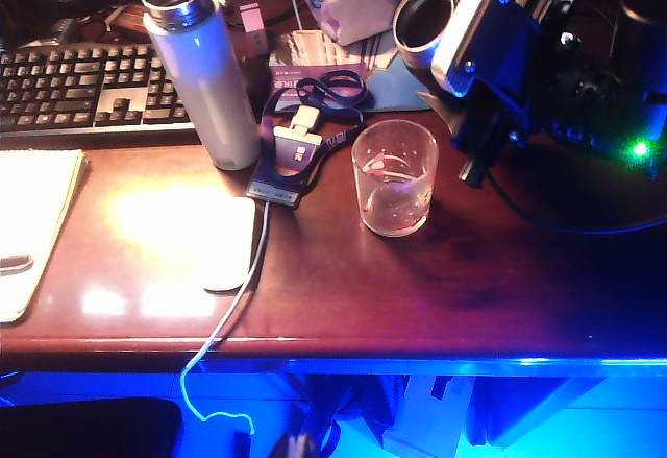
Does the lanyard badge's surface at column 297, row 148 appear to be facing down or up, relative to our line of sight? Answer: Up.
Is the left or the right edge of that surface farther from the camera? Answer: The left edge.
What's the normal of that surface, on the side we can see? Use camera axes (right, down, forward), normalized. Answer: [-0.09, -0.50, -0.86]
